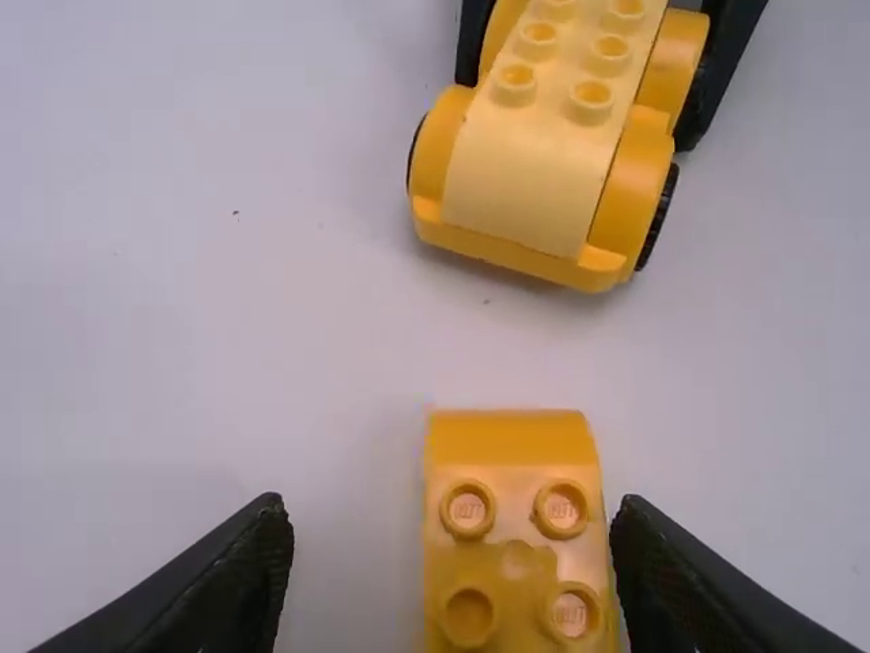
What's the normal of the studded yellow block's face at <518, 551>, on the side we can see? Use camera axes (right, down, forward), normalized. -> [-0.09, -0.46, -0.88]
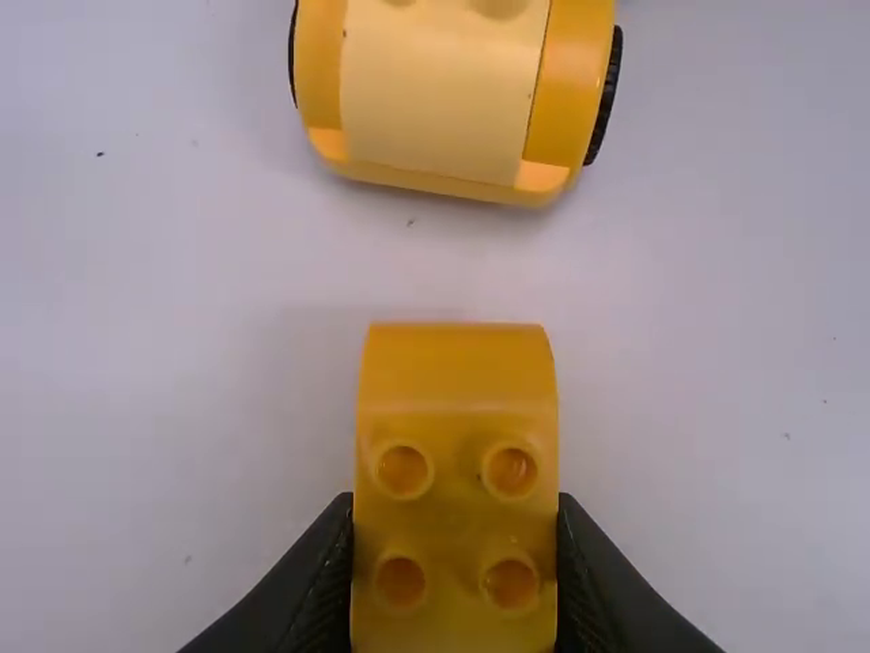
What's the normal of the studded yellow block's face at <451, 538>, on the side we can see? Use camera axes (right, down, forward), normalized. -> [-0.04, -0.09, -1.00]
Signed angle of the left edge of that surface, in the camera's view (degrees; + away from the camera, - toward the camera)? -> 1
